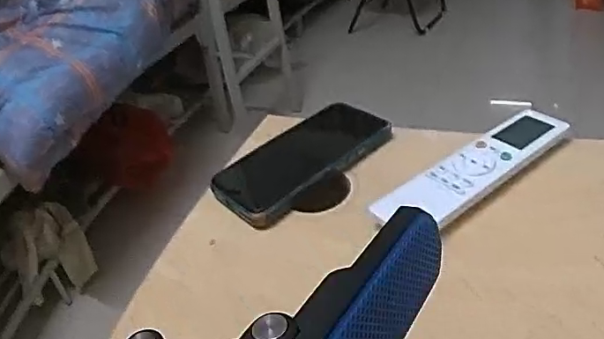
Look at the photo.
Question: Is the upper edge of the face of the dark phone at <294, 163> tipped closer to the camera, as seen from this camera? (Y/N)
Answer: N

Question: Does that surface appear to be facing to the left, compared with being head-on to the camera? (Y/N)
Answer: Y

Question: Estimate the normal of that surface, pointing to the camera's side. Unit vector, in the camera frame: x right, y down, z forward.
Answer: (-0.19, -0.82, -0.54)

